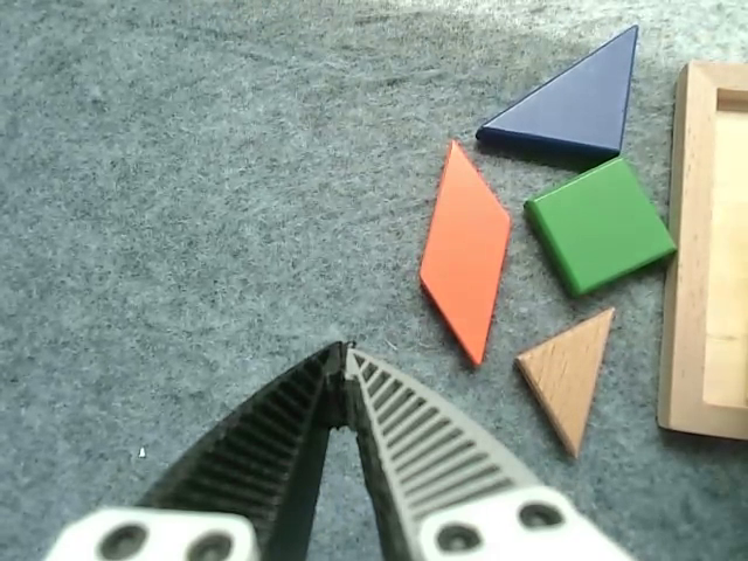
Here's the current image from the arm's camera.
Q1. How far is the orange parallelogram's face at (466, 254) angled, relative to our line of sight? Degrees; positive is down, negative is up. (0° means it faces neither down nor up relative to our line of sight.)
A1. -11

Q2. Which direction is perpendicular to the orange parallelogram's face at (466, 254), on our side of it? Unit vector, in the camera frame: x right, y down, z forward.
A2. (-0.09, -0.15, -0.99)

